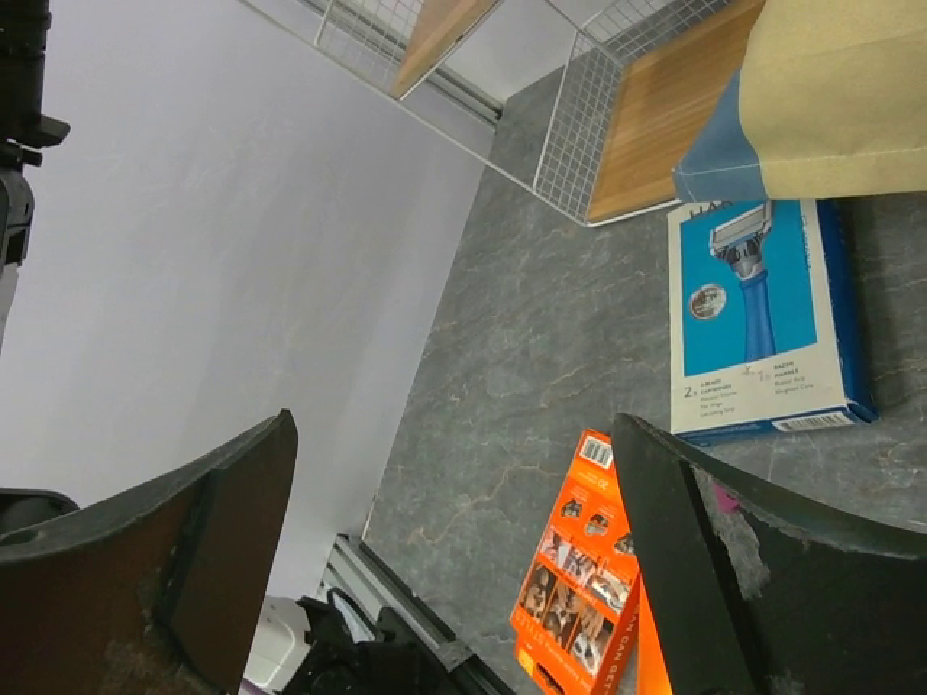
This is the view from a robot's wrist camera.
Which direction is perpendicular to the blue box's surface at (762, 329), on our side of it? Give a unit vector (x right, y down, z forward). (-0.81, -0.35, -0.48)
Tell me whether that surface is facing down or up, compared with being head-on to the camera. Up.
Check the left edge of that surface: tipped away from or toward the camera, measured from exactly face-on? Away from the camera.
